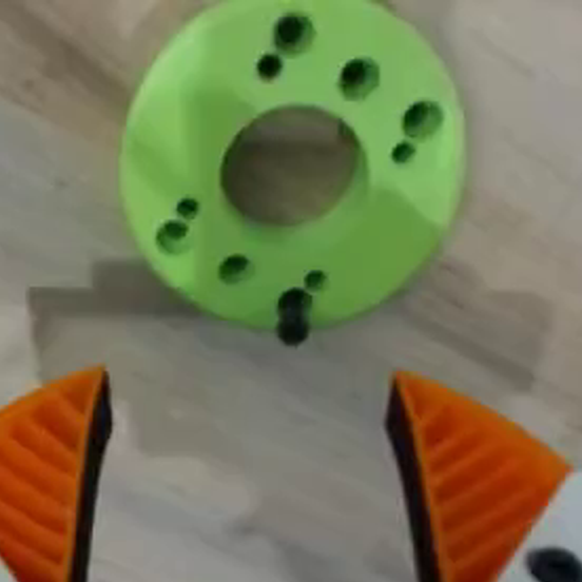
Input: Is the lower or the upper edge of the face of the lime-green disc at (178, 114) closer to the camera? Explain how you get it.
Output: Normal (right, down, forward): (0.09, 0.43, -0.90)
Result: upper
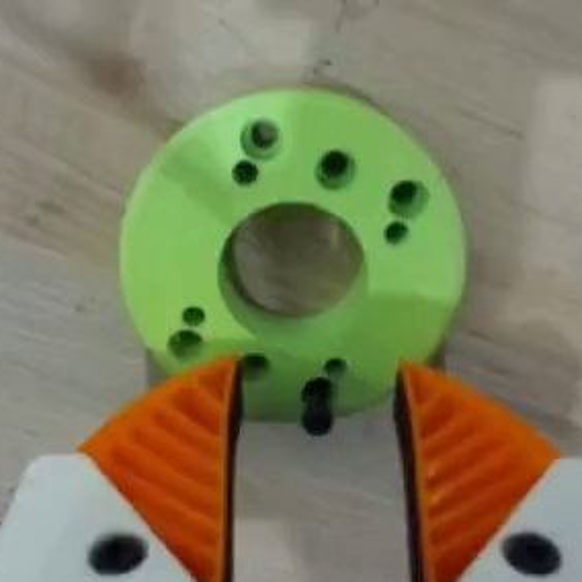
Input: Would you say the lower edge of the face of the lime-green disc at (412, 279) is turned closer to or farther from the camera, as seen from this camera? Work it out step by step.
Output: Normal (right, down, forward): (0.00, 0.34, -0.94)
Result: farther
